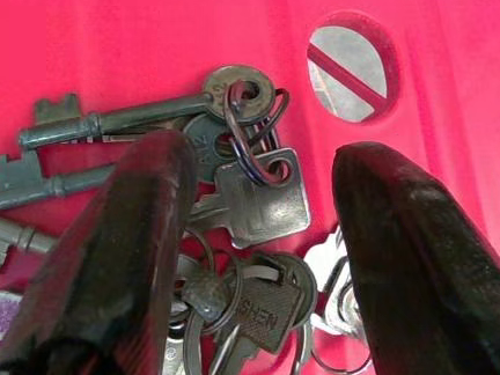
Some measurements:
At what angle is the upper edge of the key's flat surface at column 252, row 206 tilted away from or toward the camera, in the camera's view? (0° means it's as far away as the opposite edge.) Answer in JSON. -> {"direction": "toward", "degrees": 5}
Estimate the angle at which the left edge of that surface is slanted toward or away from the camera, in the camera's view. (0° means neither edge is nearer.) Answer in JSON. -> {"direction": "toward", "degrees": 9}
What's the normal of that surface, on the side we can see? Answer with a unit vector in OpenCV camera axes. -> [0.16, 0.04, -0.99]
